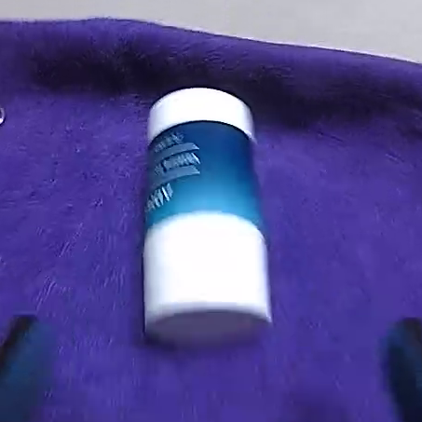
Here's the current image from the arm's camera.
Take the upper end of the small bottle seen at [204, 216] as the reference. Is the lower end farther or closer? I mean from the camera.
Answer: closer
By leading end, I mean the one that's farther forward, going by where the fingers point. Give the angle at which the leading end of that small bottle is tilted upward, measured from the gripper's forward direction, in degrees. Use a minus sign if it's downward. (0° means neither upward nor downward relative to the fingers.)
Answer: 42
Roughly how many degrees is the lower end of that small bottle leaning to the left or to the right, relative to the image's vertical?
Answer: 1 degree left
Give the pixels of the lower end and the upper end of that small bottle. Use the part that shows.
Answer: [203, 344] and [206, 88]
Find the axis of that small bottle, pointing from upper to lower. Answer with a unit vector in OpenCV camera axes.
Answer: (0.00, 0.87, -0.50)
